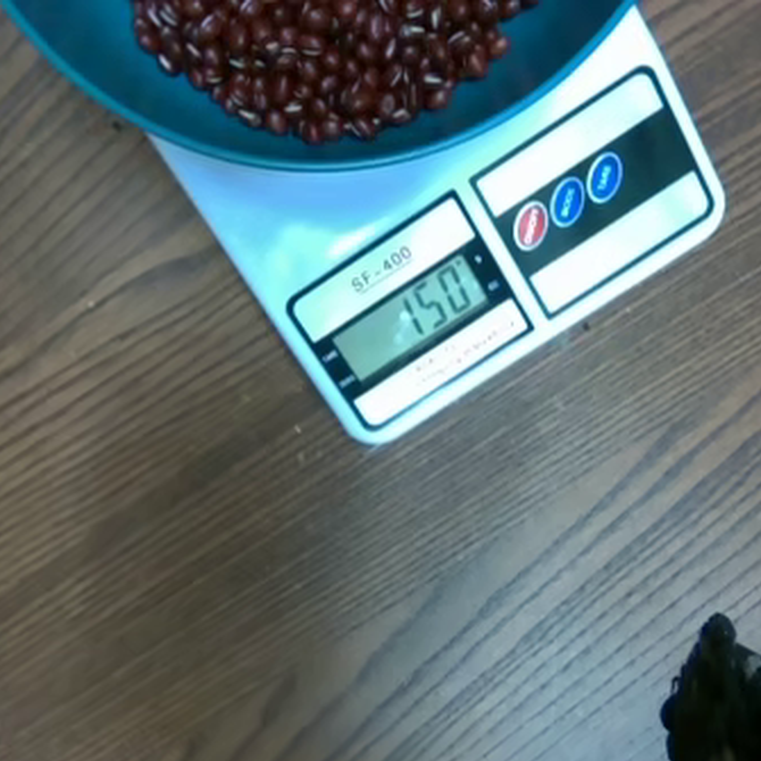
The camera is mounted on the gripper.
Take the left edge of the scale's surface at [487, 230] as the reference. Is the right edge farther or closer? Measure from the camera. farther
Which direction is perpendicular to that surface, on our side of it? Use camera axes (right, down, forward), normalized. x=0.13, y=0.23, z=-0.97
